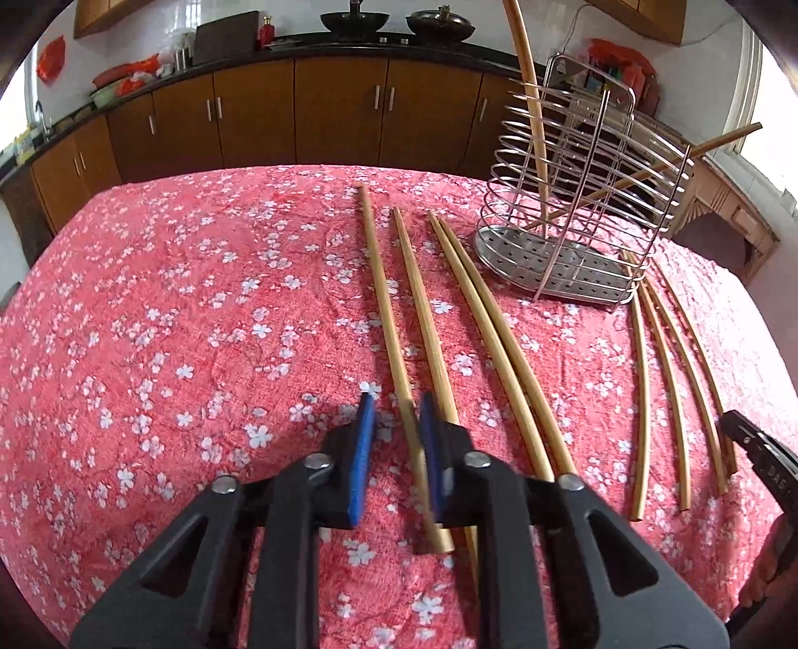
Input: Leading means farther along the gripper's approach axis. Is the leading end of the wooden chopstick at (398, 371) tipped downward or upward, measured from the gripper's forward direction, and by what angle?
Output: up by 38 degrees
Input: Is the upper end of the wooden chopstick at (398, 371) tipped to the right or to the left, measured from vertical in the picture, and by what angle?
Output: left by 12 degrees
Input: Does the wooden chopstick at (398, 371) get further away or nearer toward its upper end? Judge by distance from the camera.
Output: further away
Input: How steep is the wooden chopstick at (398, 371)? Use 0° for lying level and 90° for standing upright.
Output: 1 degree
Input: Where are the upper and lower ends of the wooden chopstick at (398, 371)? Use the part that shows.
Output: (361, 185) and (437, 554)
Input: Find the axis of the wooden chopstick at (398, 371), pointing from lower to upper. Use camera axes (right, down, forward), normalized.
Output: [-0.18, -0.79, 0.58]
